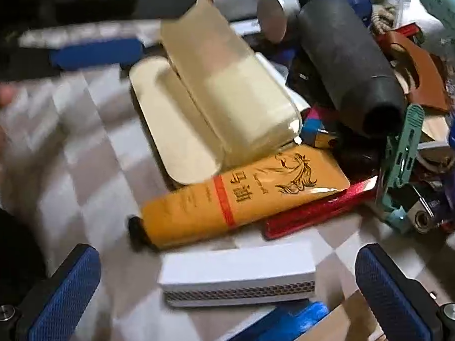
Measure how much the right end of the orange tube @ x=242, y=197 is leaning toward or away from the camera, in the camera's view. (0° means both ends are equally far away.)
Away by 3°.
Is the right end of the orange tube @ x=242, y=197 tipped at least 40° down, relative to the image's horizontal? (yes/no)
No.
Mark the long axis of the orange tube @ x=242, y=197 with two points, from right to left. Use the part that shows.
x=340, y=157 and x=142, y=233
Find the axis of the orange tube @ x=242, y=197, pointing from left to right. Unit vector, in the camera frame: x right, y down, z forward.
[0.93, -0.35, 0.03]
